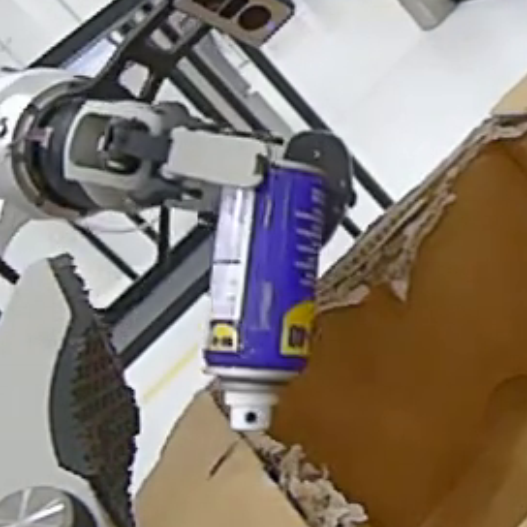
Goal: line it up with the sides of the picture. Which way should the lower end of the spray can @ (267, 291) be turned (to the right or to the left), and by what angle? Turn it right by 9 deg.
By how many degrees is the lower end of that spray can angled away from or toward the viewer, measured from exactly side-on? Away by 6 deg.
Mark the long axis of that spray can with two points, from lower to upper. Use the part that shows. (245, 431) and (289, 158)
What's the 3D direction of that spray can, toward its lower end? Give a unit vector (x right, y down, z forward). x=-0.13, y=0.99, z=0.07
